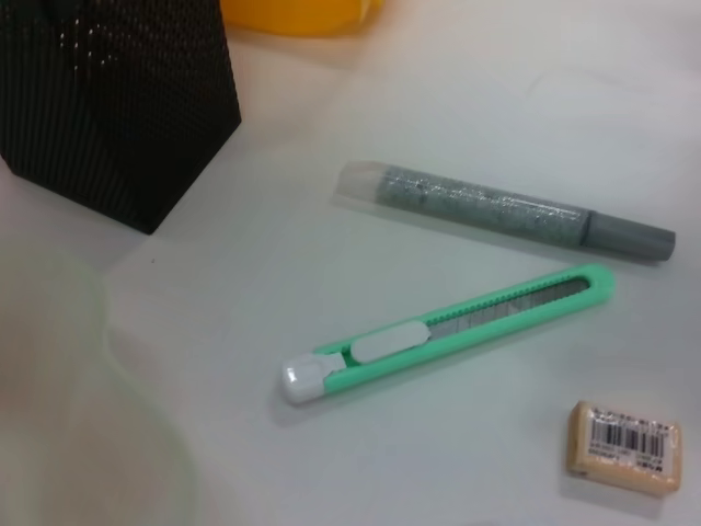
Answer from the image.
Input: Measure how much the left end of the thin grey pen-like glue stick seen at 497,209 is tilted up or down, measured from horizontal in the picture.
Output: Up by 13 degrees
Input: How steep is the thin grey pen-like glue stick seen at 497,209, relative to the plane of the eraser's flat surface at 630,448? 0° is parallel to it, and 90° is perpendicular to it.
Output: 1 degree
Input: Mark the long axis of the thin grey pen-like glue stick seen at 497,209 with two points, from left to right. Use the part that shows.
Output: 340,173 and 673,249
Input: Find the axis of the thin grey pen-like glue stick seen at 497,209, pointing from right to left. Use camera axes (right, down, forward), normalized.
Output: x=-0.95, y=-0.25, z=0.18
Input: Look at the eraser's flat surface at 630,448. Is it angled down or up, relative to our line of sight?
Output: Up
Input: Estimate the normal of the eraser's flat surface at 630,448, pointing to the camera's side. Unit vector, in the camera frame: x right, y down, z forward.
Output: x=0.00, y=-0.53, z=-0.85
